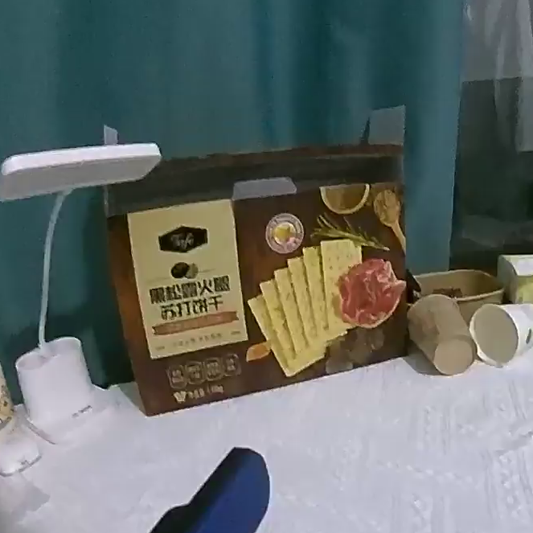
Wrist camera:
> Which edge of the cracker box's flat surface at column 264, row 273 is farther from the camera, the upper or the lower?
the lower edge
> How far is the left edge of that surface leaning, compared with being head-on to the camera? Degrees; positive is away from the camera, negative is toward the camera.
-12
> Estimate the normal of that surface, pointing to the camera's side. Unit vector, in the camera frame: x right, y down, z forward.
(0.21, 0.21, -0.96)
